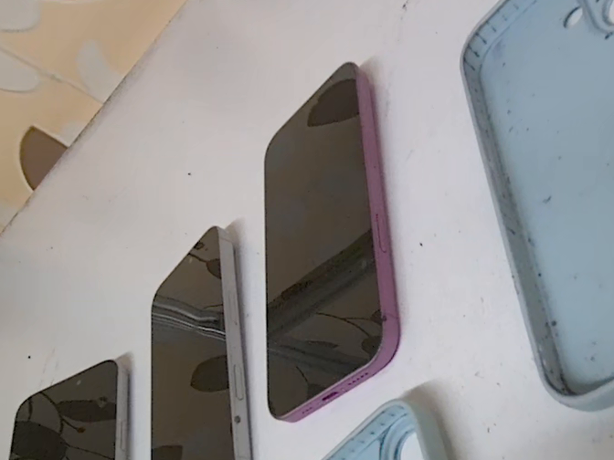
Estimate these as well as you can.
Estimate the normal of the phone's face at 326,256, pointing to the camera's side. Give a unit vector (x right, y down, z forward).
[-0.78, -0.38, -0.49]
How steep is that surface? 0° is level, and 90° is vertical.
2 degrees
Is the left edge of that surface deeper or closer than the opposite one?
deeper
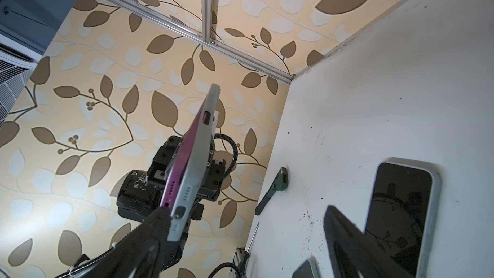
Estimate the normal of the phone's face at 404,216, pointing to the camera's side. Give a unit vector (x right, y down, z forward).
[-0.93, -0.31, -0.19]
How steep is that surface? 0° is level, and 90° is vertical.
2 degrees
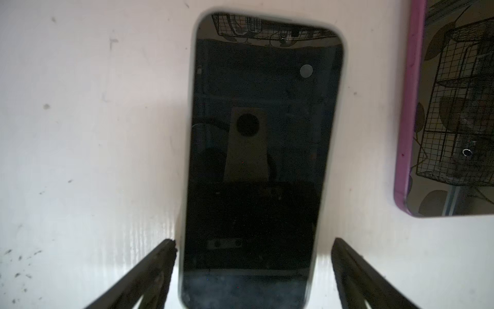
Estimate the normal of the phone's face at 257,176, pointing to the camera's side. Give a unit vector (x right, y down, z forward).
[0.01, 0.16, -0.99]
